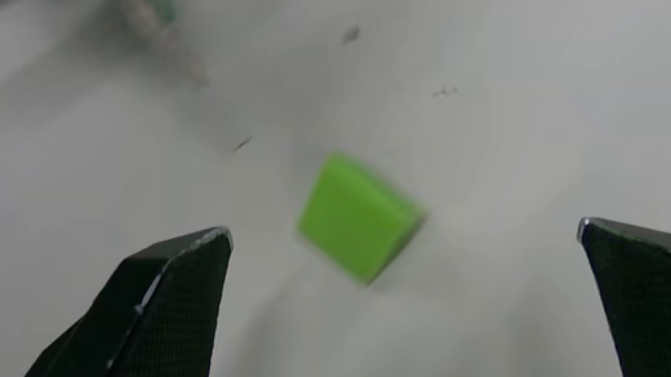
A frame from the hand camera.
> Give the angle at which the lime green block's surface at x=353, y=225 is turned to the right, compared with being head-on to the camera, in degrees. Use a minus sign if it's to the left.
-31
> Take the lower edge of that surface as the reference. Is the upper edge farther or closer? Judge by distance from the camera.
Closer
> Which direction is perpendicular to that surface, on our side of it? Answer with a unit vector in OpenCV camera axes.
[-0.51, 0.27, -0.82]
